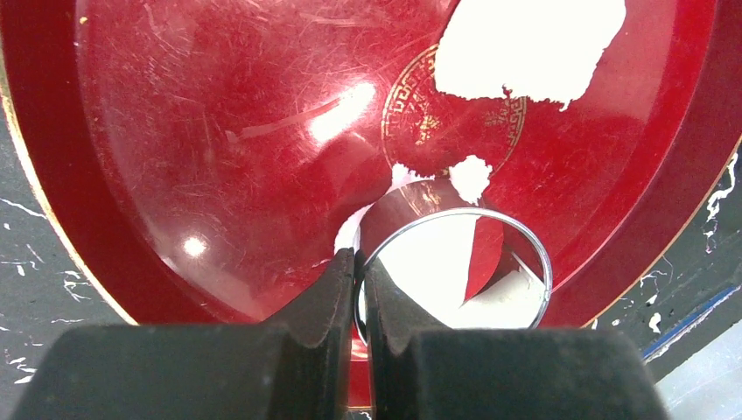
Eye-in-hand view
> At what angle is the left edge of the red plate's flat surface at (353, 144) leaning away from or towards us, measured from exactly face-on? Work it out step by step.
Normal (right, down, forward): (0.30, 0.44, -0.85)
Result: towards by 16 deg
